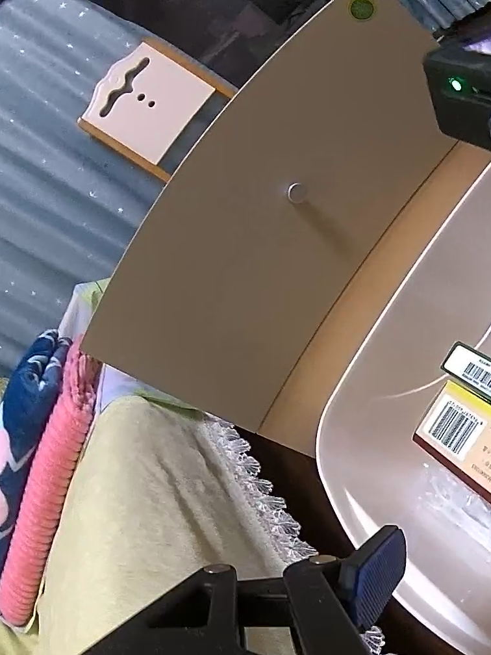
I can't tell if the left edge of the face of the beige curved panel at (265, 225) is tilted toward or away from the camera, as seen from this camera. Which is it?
Toward.
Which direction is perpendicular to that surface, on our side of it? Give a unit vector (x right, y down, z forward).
(0.19, 0.24, -0.95)
